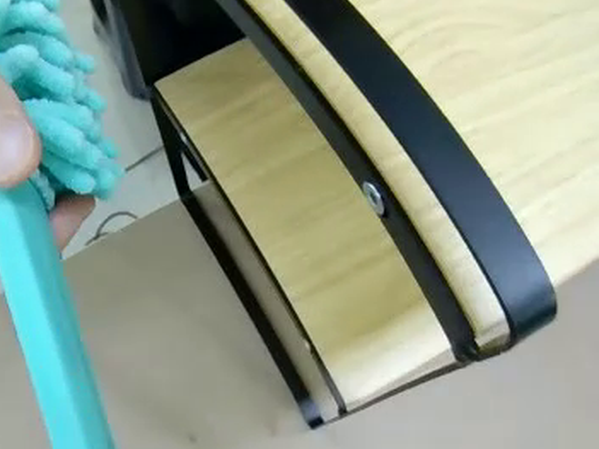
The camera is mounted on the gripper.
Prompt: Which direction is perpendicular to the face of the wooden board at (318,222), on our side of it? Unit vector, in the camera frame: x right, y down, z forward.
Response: (0.07, -0.35, -0.93)

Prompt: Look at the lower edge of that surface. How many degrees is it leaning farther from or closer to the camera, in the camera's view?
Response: 21 deg closer.

